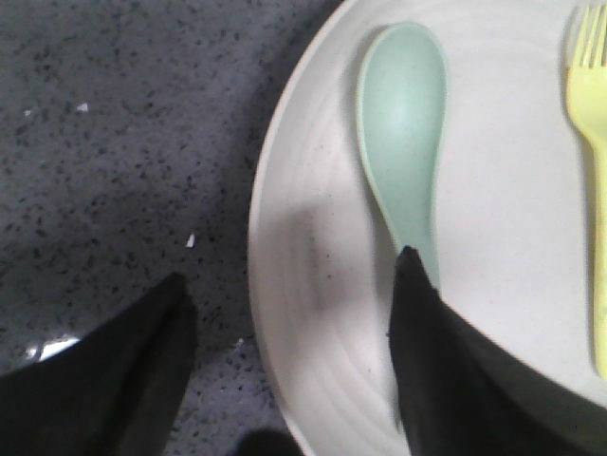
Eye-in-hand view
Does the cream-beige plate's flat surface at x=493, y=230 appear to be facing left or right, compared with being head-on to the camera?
right
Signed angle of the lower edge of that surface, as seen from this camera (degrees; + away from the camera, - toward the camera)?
2
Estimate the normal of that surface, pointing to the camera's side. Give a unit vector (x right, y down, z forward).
(0.27, 0.02, -0.96)
